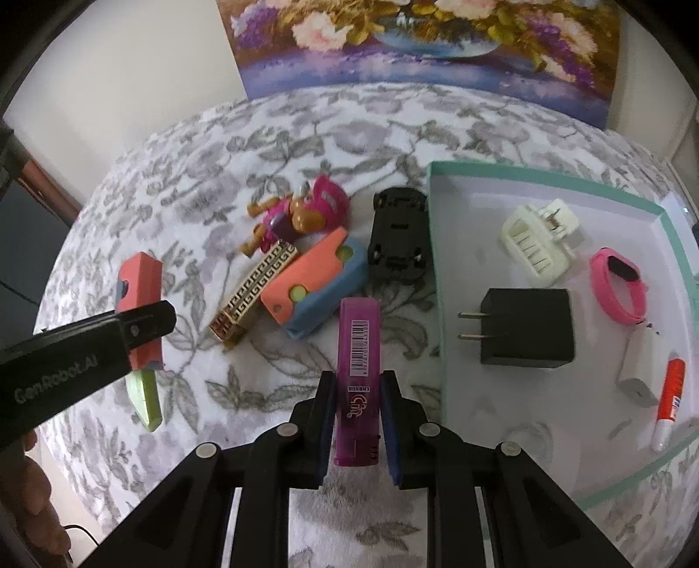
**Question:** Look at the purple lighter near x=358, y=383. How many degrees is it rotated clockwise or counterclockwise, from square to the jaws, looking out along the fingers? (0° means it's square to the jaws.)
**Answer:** 2° CW

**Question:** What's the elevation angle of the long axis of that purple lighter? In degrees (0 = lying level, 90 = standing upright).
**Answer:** 3°

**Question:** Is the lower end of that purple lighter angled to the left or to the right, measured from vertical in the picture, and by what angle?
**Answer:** 1° left

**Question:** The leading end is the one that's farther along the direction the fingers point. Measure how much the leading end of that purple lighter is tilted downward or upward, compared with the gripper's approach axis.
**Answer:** 57° up

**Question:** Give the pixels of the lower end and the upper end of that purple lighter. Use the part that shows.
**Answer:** x=356, y=467 and x=360, y=297

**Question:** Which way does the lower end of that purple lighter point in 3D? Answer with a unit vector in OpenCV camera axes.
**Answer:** x=-0.03, y=0.92, z=-0.39

